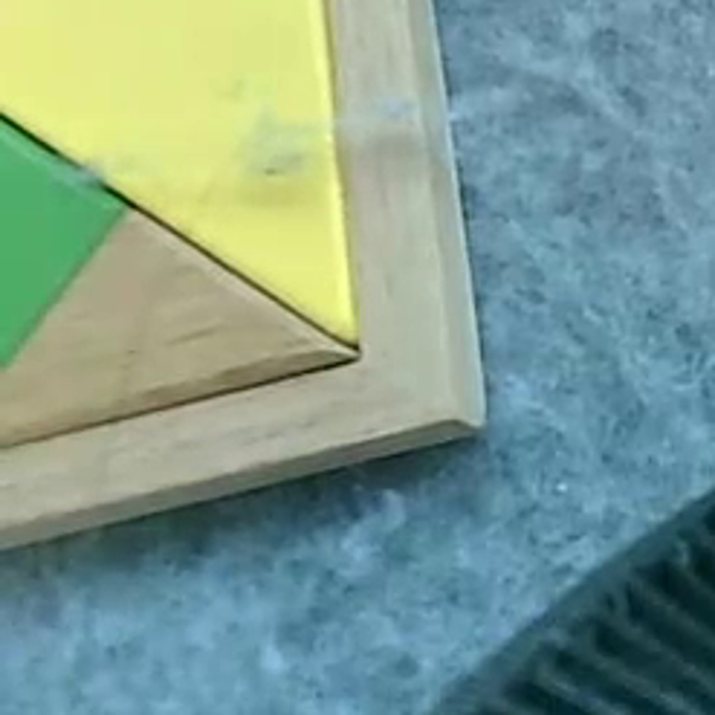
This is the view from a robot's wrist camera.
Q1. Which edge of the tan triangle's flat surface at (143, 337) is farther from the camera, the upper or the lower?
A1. upper

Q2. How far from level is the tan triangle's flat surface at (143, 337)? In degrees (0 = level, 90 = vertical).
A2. 0 degrees

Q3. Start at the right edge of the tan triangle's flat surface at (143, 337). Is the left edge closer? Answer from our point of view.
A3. nope

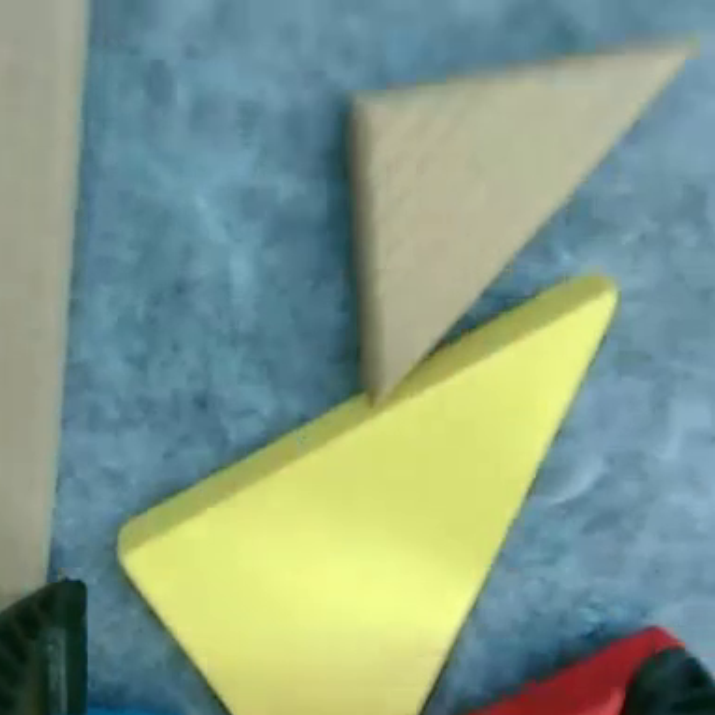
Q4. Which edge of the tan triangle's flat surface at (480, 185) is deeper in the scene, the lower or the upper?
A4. lower

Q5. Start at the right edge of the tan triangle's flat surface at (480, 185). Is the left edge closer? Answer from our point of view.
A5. yep

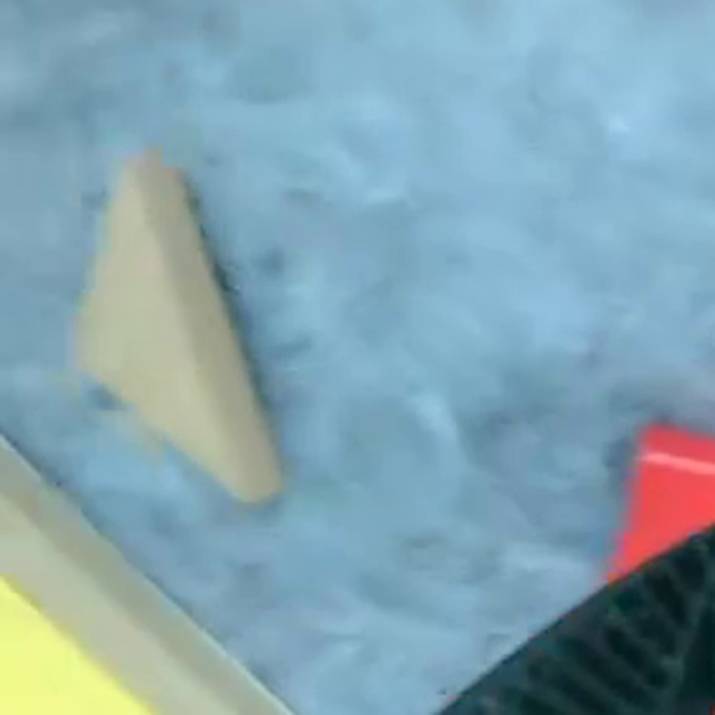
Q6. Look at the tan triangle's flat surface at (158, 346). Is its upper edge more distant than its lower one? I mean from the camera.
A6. nope

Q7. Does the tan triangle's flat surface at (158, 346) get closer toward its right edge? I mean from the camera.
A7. yep

